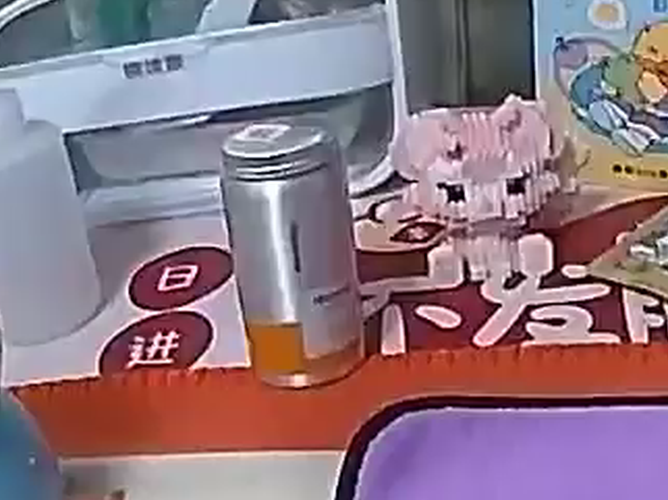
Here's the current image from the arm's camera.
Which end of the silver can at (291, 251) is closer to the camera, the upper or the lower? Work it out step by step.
Ends: lower (305, 385); upper (278, 118)
Axis, upper to lower (right, down, forward): (0.09, 0.93, 0.34)
Result: Upper
